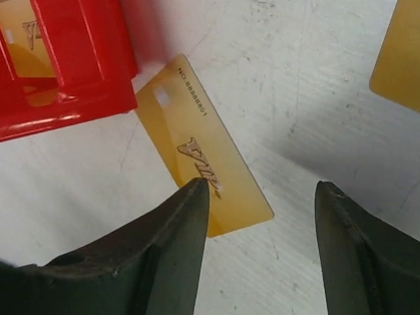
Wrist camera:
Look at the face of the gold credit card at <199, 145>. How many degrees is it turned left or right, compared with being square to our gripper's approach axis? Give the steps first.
Normal (right, down, forward): [-0.66, 0.38, -0.64]
Fingers: [0.09, -0.79, 0.60]
Result: left by 37°
